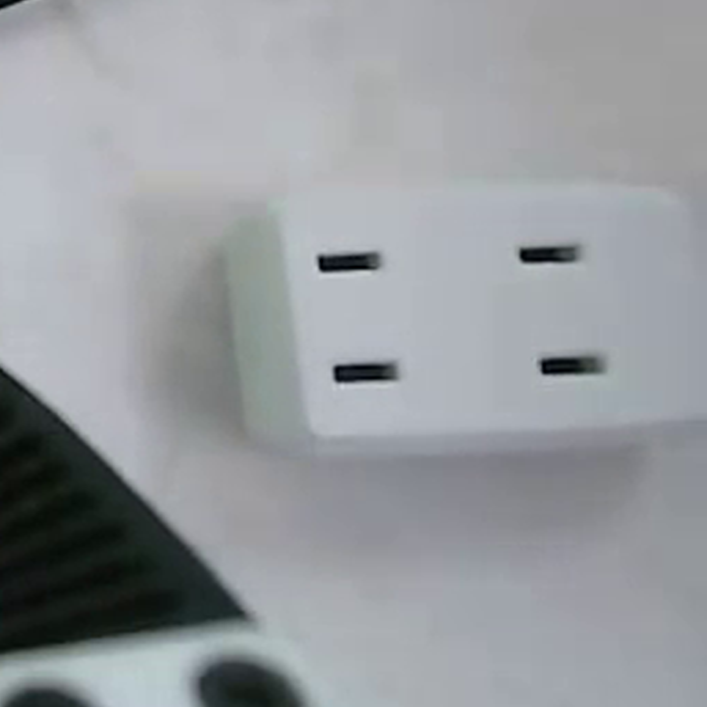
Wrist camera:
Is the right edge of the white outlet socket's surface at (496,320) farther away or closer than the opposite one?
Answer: farther away
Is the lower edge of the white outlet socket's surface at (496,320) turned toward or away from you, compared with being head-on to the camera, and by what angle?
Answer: toward by 7 degrees
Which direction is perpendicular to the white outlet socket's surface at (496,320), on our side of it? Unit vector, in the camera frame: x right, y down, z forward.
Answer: [0.23, -0.09, -0.97]
